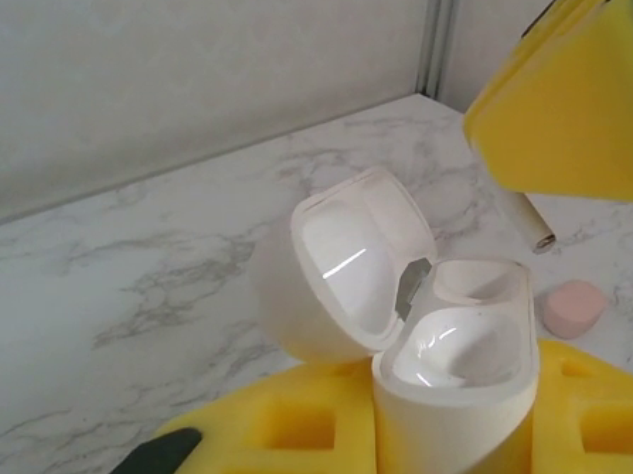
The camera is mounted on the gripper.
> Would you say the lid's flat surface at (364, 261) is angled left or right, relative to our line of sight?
Right.
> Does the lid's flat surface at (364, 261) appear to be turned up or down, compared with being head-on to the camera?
Up.
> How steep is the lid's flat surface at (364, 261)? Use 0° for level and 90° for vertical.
47 degrees.
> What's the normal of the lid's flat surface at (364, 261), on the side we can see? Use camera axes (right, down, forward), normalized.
x=0.76, y=-0.49, z=-0.43
